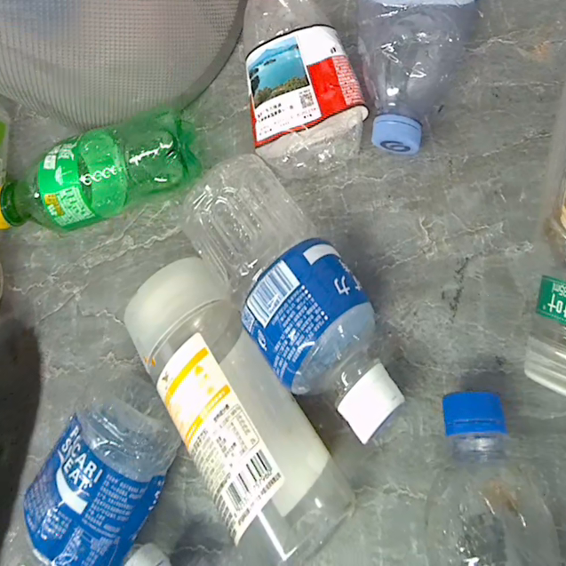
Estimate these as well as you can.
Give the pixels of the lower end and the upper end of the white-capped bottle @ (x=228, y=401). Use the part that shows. (x=313, y=554) and (x=157, y=271)
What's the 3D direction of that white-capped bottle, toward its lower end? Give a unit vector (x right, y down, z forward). x=0.58, y=0.73, z=-0.35
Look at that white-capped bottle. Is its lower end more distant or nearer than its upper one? nearer
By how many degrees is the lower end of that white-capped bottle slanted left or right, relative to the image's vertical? 29° right
